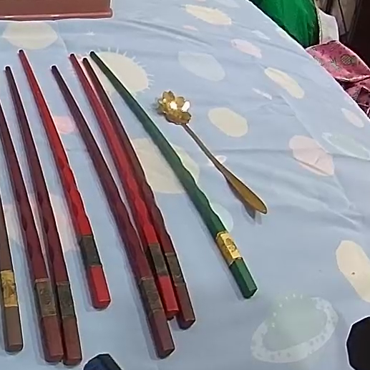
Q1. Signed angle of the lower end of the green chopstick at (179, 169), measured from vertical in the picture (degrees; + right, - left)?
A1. 33

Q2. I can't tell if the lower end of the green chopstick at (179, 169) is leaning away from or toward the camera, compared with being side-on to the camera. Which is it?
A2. Toward the camera.

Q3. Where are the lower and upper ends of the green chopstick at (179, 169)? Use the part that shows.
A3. (251, 296) and (91, 52)

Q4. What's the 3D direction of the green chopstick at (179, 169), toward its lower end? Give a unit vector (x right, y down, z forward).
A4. [0.47, 0.69, -0.55]

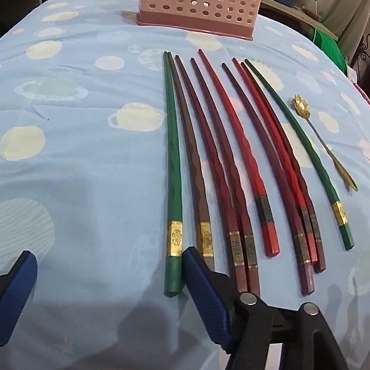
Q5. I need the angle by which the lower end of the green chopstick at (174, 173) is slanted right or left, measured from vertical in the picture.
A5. Right by 2 degrees.

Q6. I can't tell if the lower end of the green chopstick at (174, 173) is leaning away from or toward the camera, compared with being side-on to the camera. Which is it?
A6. Toward the camera.

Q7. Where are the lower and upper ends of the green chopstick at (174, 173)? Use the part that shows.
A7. (171, 296) and (165, 51)

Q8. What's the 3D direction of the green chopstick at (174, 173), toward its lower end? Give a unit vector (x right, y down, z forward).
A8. [0.04, 0.84, -0.53]

